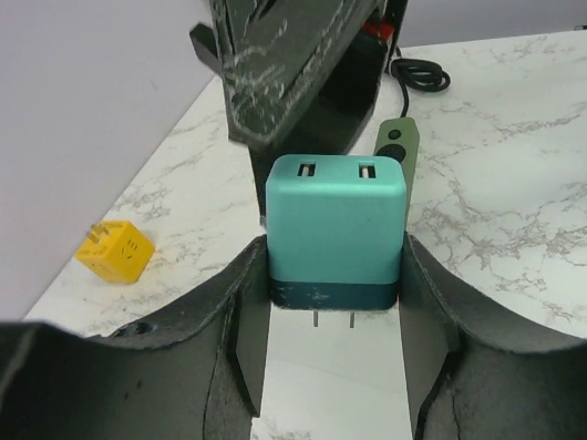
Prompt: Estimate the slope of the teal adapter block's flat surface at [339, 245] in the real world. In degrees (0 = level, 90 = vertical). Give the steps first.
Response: Normal (right, down, forward): (-0.13, 0.42, -0.90)
Up: (-0.41, -0.59, -0.70)
Result: 64 degrees.

